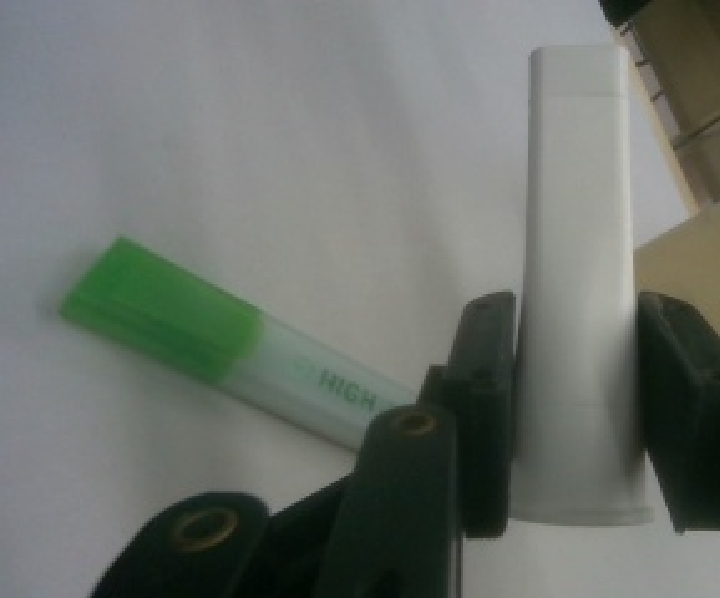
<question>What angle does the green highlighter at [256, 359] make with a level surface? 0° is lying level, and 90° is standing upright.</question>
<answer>1°</answer>
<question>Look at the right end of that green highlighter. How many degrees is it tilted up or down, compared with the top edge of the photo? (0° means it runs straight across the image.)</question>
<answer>26° down</answer>
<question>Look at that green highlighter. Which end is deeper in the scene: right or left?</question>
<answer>the right end</answer>
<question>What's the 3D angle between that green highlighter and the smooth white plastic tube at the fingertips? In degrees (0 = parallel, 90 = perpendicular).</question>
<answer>70°</answer>
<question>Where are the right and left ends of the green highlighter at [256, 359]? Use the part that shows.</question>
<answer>[397, 428] and [84, 275]</answer>
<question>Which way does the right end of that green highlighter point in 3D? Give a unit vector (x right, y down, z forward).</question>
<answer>x=0.82, y=0.52, z=0.26</answer>
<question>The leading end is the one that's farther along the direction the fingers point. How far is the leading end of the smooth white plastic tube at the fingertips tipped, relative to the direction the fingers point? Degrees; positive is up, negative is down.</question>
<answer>57</answer>
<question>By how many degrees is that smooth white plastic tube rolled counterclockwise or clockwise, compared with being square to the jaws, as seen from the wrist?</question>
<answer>3° clockwise</answer>
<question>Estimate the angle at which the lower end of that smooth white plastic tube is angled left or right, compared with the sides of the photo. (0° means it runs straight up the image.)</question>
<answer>1° left</answer>
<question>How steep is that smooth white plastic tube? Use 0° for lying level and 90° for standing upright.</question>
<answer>15°</answer>
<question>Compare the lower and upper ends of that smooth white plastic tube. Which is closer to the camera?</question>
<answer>the lower end</answer>
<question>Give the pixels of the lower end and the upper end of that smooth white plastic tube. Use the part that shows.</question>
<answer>[573, 523] and [581, 46]</answer>
